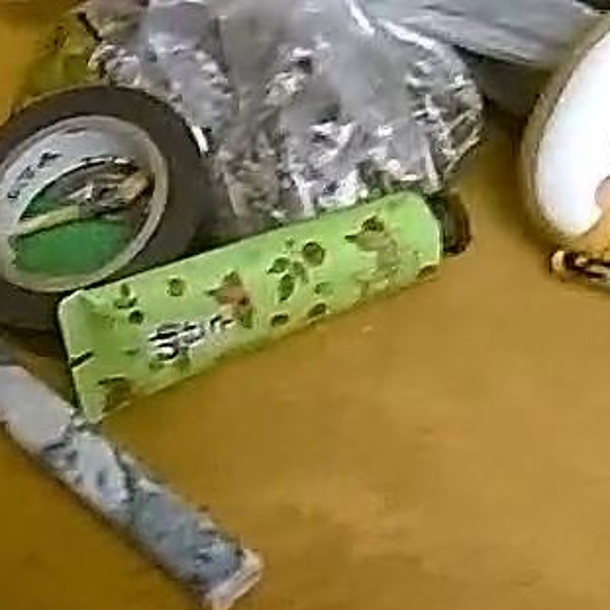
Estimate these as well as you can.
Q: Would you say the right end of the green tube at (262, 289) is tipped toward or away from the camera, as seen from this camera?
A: Away
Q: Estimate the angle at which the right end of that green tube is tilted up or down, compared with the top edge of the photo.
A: 21° up
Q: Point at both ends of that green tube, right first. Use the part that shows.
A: (464, 217) and (64, 367)
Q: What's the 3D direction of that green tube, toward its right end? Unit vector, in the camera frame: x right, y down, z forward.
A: x=0.90, y=-0.33, z=0.30
